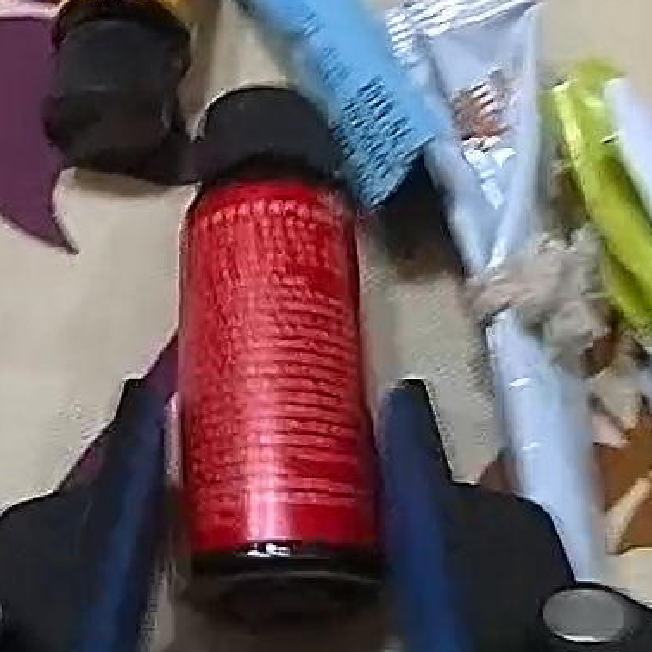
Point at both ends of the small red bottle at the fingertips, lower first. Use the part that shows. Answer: (286,624) and (259,86)
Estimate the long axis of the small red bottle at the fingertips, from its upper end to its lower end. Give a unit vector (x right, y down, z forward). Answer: (0.07, 0.84, -0.54)
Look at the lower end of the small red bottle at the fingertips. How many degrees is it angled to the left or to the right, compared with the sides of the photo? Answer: right by 3°
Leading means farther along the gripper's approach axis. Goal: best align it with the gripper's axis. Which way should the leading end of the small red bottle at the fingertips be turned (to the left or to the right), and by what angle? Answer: turn it right by 3°
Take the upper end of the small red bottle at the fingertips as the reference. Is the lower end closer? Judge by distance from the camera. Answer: yes
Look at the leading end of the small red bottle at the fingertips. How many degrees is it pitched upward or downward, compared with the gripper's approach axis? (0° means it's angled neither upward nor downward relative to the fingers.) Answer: up by 33°
